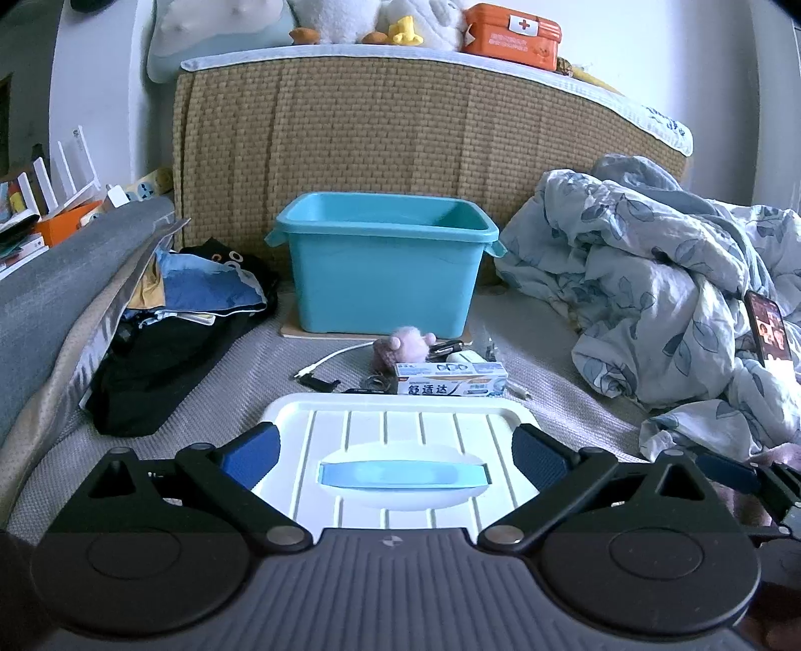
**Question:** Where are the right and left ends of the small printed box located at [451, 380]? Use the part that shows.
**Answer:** [507, 380] and [395, 378]

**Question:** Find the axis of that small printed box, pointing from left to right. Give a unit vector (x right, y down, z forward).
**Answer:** (0.98, 0.05, 0.17)

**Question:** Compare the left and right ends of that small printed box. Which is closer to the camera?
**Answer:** left

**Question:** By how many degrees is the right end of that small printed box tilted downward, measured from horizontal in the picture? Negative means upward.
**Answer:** 1

